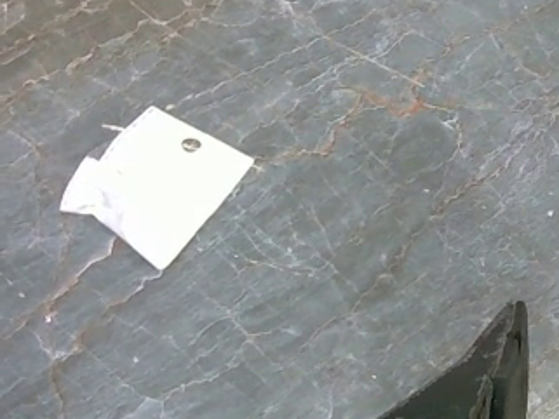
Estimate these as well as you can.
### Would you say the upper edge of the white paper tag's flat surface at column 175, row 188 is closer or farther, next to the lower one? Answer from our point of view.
Farther.

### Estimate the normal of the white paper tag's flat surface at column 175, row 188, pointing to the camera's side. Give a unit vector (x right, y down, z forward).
[0.10, -0.38, -0.92]

